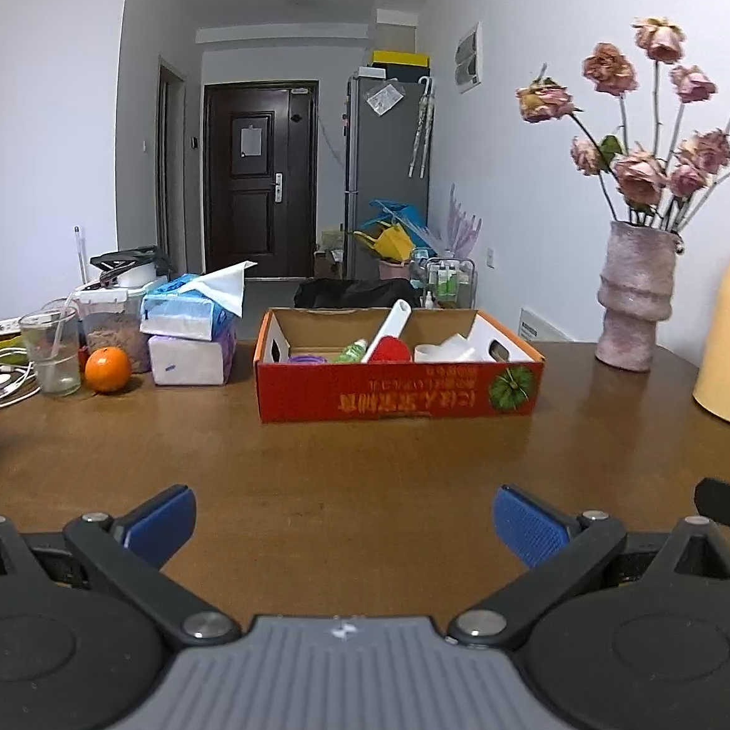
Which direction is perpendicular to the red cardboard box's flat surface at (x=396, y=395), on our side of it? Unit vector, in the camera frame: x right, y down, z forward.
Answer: [0.13, 0.42, -0.90]
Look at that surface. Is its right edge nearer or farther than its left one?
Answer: Farther
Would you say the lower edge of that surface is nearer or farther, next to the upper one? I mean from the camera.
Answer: Farther
